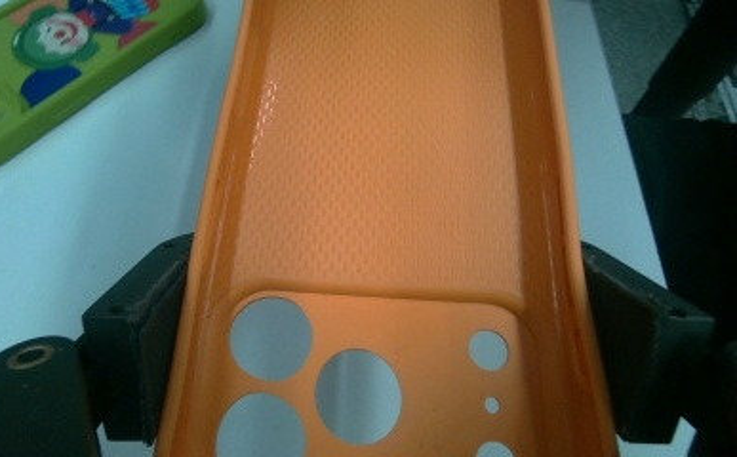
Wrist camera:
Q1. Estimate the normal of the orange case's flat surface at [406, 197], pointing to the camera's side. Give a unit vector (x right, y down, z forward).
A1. [0.05, -0.35, -0.94]

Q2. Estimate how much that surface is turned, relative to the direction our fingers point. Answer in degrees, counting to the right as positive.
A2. -2

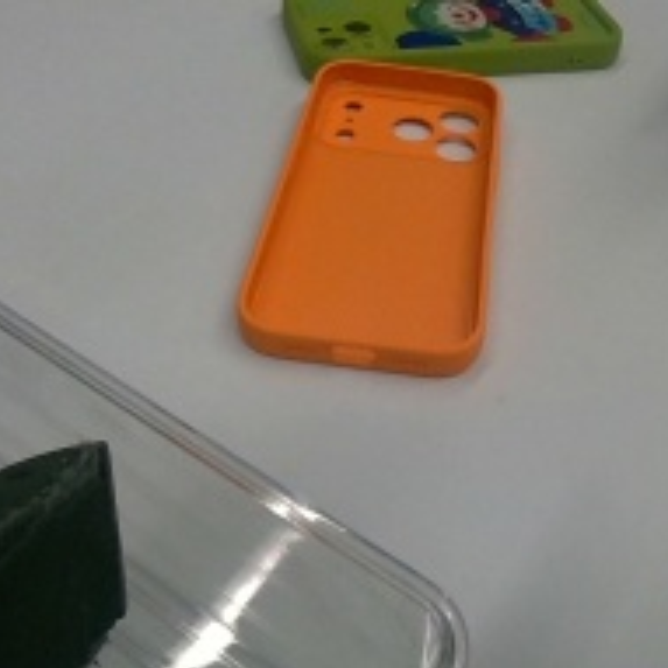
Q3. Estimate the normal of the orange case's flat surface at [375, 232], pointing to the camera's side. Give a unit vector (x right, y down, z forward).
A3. [0.00, -0.68, -0.73]

